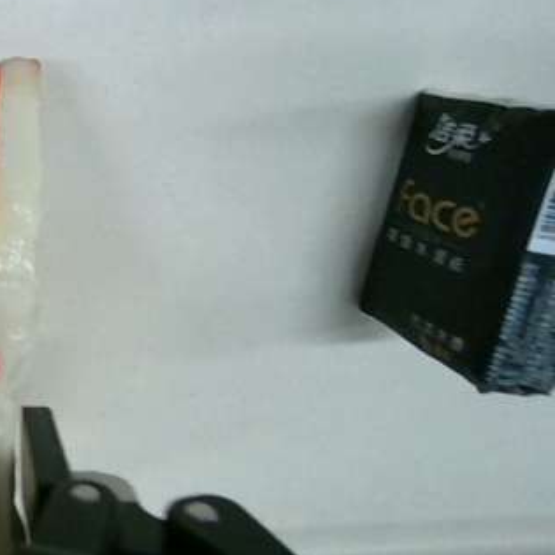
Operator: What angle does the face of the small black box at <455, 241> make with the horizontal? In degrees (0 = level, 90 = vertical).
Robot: 89 degrees.
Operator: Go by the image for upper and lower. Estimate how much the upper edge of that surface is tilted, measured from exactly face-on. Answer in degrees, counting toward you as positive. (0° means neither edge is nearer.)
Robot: -9
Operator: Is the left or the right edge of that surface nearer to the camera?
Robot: Right.
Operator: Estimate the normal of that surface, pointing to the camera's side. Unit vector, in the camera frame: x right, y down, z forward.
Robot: (-0.88, -0.09, -0.47)
